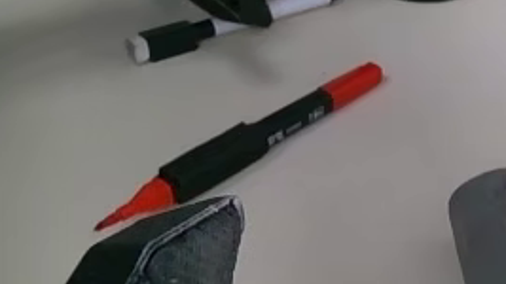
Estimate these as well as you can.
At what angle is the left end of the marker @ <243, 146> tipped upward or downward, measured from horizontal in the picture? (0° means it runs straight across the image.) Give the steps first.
Ends: left <96, 229>; right <380, 69>
Result: 29 degrees down
